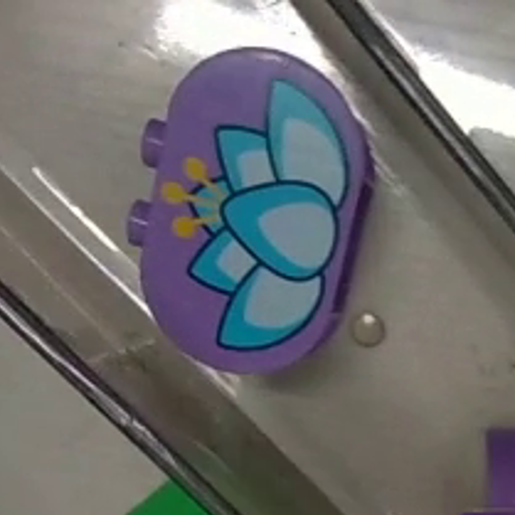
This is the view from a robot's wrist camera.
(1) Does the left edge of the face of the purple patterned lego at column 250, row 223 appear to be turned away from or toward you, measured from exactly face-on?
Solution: Away.
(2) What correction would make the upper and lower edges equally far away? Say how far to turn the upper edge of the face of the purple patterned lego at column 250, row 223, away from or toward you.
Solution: Turn it 2° toward me.
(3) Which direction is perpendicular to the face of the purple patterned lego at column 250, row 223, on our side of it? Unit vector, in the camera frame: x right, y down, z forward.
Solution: x=-0.15, y=-0.01, z=-0.99
